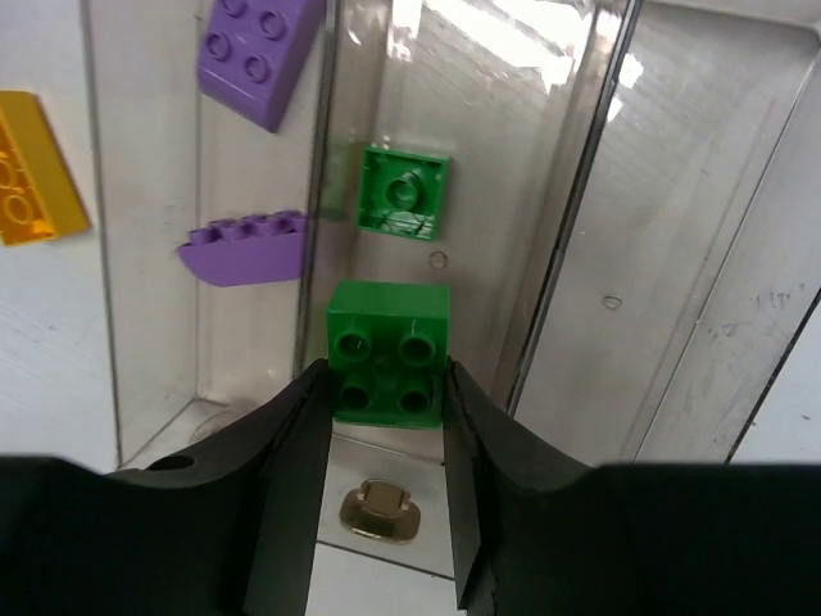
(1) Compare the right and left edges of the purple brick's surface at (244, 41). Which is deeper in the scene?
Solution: left
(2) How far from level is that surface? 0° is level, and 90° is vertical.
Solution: 4 degrees
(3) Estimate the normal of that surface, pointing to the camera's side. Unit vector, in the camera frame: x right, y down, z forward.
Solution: x=-0.17, y=0.45, z=-0.88
